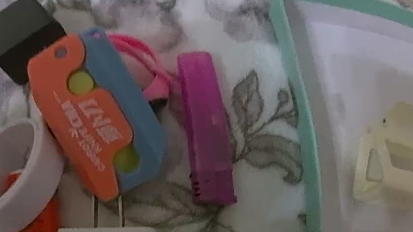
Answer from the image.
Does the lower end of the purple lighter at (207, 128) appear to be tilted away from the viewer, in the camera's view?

no

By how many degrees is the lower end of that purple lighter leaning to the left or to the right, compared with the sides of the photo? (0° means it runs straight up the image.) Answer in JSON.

{"direction": "right", "degrees": 8}

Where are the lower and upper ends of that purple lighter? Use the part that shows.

(215, 206) and (193, 51)

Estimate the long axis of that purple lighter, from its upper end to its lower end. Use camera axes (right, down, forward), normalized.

[0.13, 0.89, -0.43]

